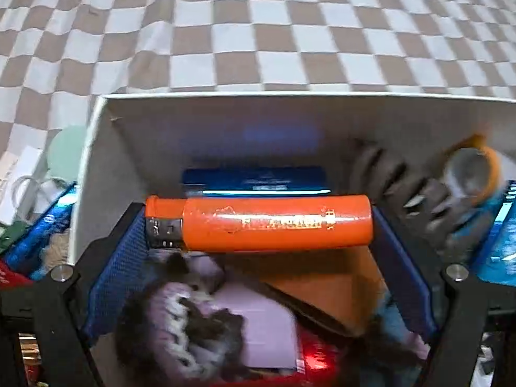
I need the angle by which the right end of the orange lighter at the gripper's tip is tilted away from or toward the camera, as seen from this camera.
0°

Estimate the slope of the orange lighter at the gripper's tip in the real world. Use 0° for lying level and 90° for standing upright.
6°

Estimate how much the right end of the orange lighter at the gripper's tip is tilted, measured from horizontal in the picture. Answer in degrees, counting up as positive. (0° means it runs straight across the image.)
2

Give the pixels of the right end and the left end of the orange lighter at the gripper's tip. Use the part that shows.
x=373, y=218 and x=143, y=225

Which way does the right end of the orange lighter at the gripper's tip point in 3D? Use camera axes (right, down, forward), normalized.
[1.00, -0.03, 0.01]

